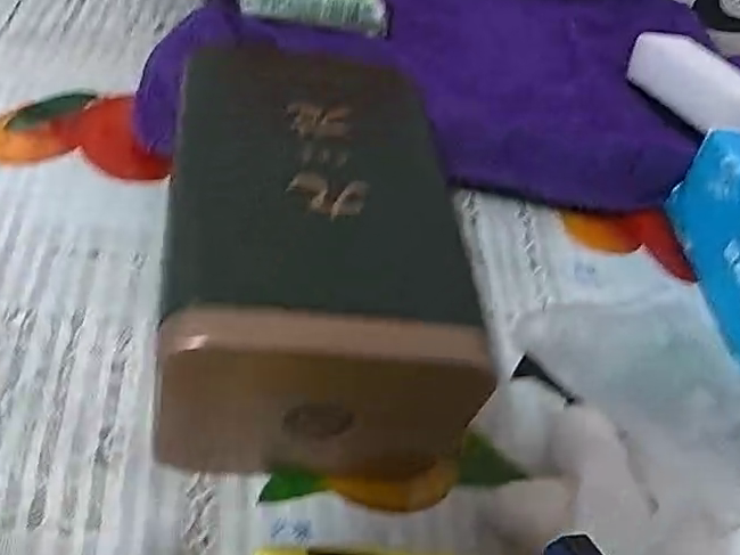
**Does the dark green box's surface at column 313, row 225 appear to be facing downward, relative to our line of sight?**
No

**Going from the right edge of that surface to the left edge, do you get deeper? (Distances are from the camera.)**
No

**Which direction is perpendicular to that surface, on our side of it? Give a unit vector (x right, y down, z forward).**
x=0.25, y=-0.63, z=-0.73

